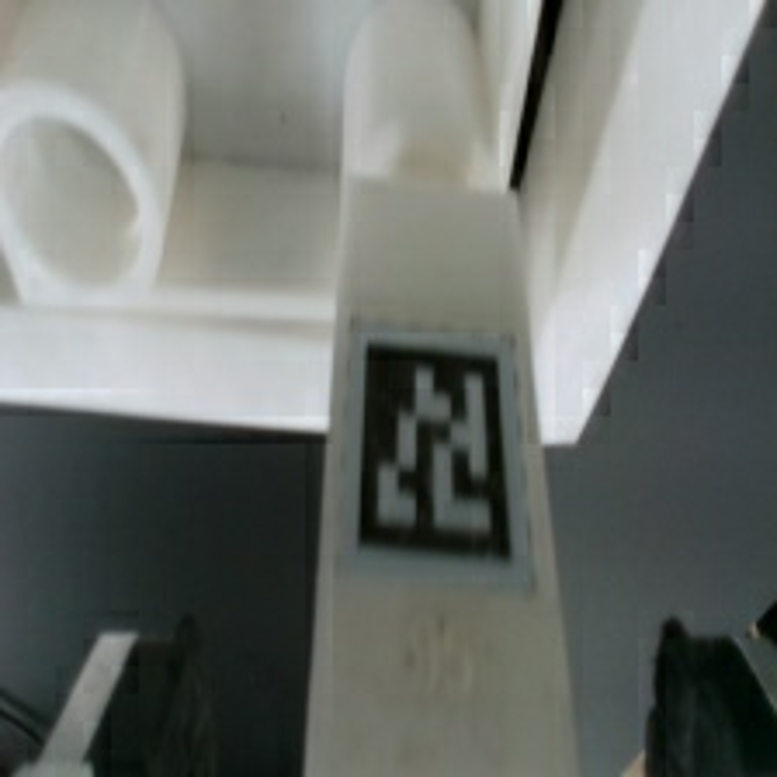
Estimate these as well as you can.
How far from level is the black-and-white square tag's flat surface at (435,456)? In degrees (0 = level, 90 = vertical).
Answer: 89°
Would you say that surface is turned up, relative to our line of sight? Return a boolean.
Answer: True
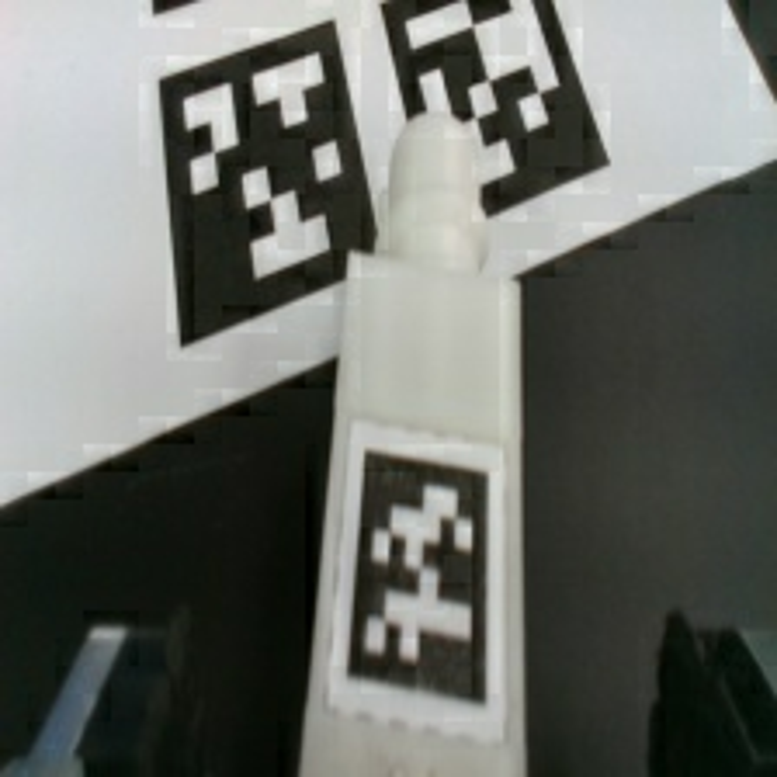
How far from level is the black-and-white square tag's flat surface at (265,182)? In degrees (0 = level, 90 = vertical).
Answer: 0°
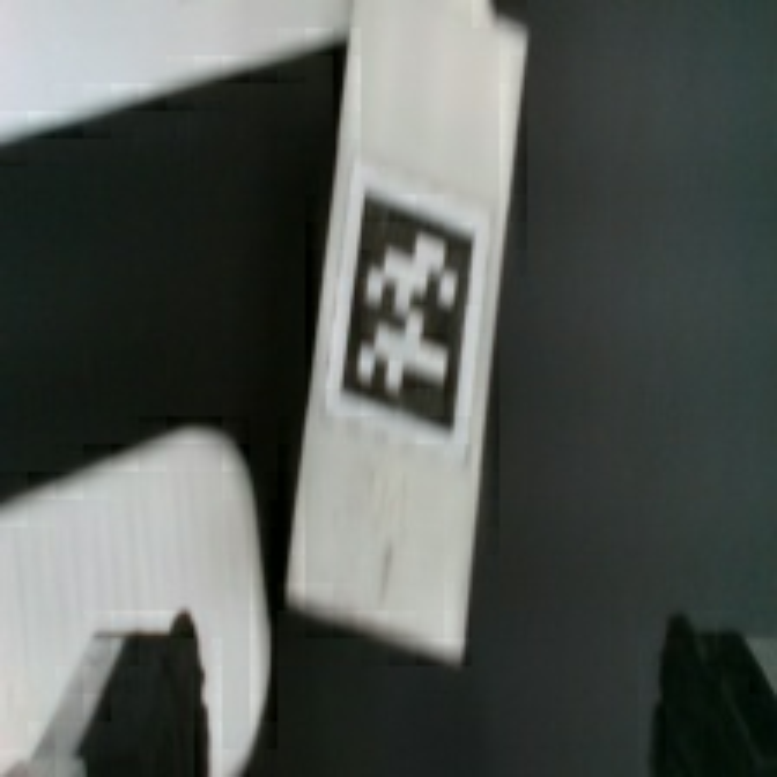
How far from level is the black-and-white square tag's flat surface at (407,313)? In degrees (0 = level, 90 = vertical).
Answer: 4°
